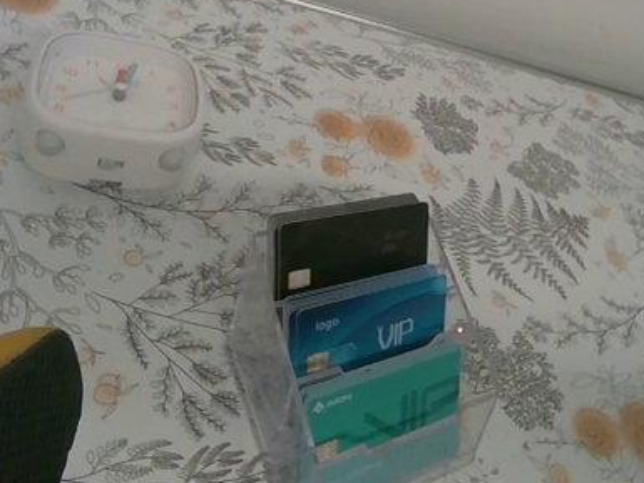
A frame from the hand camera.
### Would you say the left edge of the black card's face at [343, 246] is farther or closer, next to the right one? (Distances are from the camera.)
closer

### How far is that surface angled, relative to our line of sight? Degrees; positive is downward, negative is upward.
15

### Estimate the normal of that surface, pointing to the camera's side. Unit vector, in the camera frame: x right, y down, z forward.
x=0.51, y=0.22, z=-0.83

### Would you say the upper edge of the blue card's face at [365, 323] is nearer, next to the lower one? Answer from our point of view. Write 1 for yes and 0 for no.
1

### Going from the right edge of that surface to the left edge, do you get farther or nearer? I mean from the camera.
nearer

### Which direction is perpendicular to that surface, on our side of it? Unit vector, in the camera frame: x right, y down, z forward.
x=0.51, y=0.24, z=-0.82

